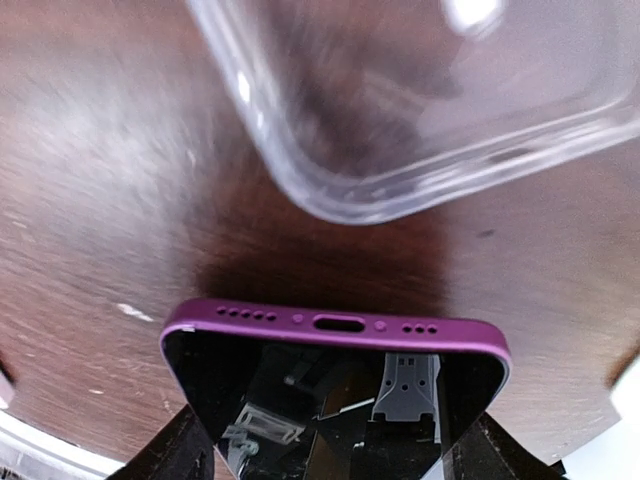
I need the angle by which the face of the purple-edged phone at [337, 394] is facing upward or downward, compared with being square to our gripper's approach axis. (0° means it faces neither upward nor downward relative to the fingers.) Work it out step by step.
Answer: Normal (right, down, forward): (-0.09, 0.51, -0.85)
Fingers: (0.02, -0.41, 0.91)
Result: Downward by 7 degrees.
